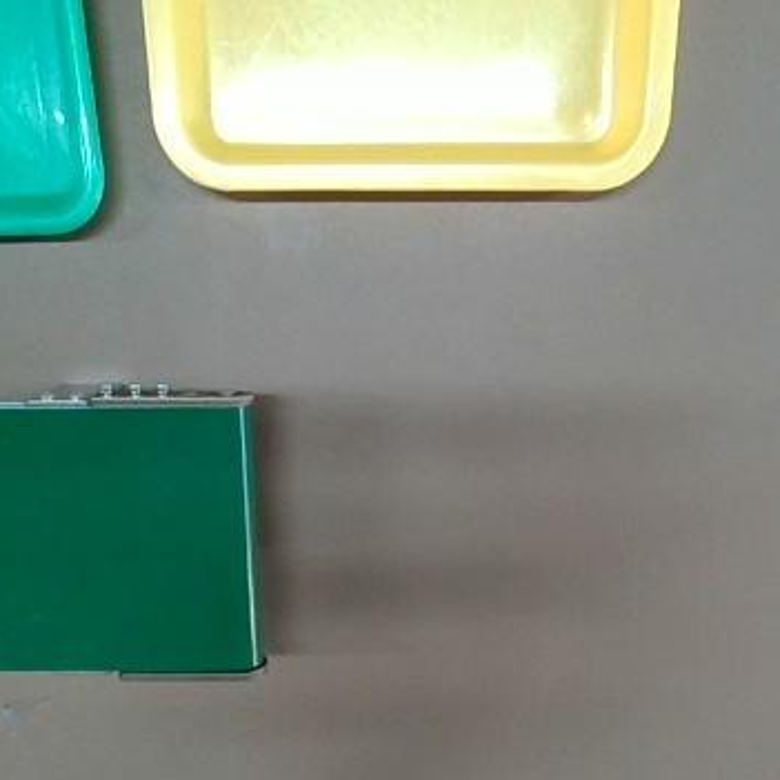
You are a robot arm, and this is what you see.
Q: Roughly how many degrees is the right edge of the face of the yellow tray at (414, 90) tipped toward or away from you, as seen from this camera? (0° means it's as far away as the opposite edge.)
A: 1° away
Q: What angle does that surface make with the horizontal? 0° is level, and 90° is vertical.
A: 1°
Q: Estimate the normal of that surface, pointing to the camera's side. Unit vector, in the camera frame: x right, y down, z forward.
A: x=0.00, y=0.14, z=-0.99
